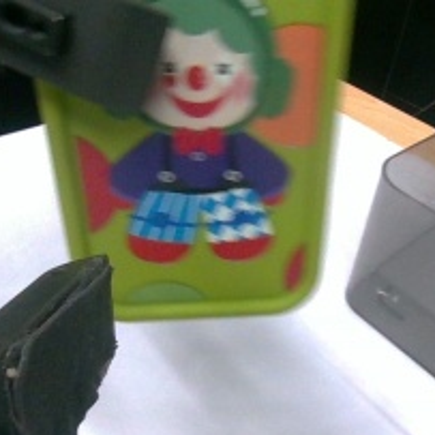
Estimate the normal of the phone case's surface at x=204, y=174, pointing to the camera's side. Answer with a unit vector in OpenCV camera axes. (0.04, 0.39, -0.92)
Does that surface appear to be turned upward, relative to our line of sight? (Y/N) N
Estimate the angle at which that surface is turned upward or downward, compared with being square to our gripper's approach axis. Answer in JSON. {"direction": "down", "degrees": 11}
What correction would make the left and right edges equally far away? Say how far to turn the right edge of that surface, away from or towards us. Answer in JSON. {"turn": "towards", "degrees": 1}
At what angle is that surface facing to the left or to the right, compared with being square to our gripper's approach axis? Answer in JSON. {"direction": "right", "degrees": 6}
